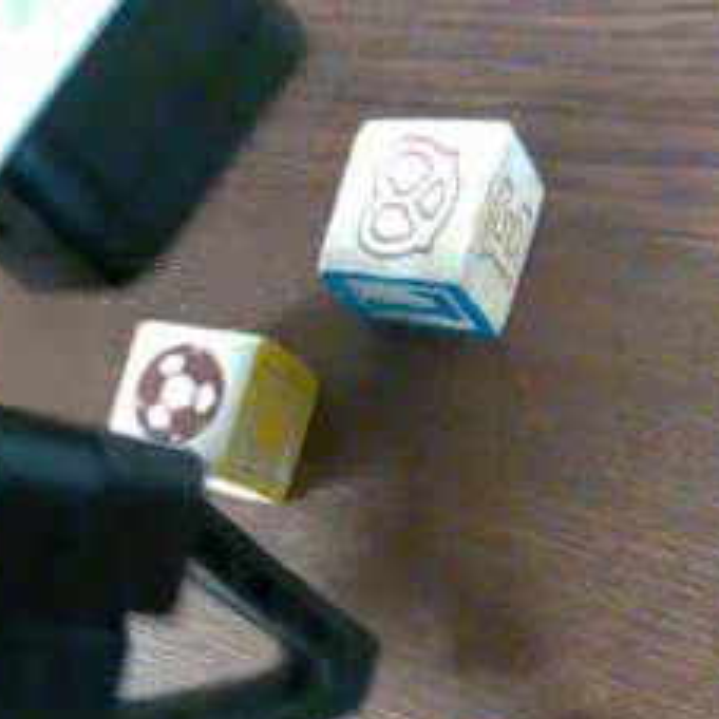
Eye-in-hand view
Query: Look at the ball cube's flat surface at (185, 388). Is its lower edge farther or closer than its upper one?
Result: closer
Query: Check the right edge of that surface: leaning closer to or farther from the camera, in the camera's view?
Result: closer
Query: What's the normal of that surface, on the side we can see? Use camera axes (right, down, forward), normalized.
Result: [-0.35, -0.31, -0.88]
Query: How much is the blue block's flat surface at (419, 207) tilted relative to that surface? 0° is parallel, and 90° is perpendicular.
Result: 0°
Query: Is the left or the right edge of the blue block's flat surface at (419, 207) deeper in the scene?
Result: left
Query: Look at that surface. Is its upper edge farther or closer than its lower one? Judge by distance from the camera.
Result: farther
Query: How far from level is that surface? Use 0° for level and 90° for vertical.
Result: 1°
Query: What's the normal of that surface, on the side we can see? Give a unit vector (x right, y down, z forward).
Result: [-0.36, -0.30, -0.88]
